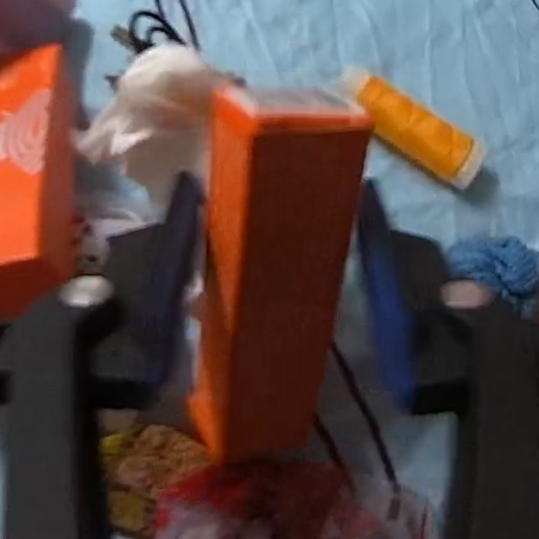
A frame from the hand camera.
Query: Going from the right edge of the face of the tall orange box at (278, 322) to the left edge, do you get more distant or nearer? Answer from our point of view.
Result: nearer
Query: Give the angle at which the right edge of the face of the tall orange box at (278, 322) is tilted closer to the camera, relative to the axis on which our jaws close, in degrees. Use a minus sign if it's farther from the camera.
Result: -17
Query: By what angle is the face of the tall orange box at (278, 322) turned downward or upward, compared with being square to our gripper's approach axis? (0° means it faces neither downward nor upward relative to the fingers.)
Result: 7° up
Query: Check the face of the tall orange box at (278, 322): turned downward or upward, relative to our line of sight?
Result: down
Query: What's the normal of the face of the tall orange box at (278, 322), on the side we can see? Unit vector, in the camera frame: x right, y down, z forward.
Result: [0.30, 0.48, -0.82]
